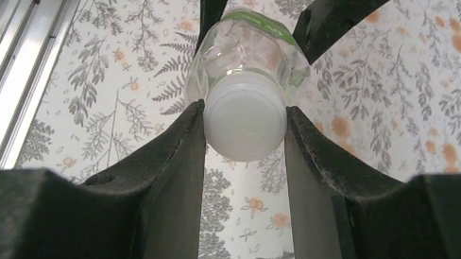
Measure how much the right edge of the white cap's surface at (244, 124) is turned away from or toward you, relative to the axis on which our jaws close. away by 2°
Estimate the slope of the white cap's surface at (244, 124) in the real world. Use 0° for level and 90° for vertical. 41°
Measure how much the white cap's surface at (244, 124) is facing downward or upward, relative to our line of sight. down by 22°
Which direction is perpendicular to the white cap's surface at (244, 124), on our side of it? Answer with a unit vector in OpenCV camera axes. [-0.02, 0.38, -0.92]
